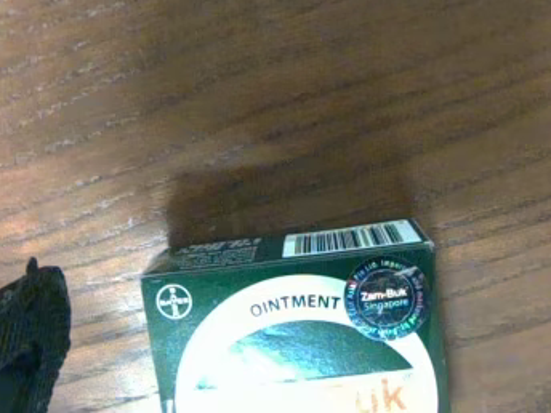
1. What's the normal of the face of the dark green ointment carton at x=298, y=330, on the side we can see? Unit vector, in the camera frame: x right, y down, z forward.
x=-0.09, y=0.20, z=-0.98
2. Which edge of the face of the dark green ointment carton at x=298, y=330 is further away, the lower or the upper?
Lower
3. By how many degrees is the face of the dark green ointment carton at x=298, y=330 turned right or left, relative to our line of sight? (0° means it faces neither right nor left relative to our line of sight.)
Left by 3°
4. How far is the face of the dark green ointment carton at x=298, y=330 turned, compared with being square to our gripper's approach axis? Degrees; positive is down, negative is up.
-22
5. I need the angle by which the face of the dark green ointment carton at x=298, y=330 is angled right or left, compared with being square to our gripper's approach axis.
Left by 1°
